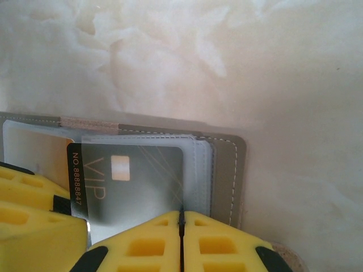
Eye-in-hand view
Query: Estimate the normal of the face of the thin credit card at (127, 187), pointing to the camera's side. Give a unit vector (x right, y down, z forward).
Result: (-0.23, 0.13, -0.97)
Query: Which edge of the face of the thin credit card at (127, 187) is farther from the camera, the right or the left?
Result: left
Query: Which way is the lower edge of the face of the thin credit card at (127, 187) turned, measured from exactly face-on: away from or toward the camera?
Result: away
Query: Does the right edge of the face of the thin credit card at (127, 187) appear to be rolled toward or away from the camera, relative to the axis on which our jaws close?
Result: toward
